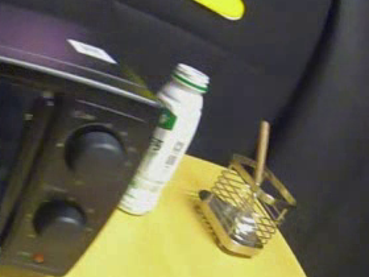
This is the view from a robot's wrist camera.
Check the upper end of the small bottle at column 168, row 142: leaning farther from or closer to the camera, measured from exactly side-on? closer to the camera
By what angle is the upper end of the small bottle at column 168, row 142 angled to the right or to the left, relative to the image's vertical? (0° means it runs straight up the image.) to the right by 23 degrees
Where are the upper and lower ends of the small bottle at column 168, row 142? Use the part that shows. column 196, row 68 and column 133, row 215
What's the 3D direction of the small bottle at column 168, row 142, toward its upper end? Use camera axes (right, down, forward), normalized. [0.40, -0.90, -0.16]
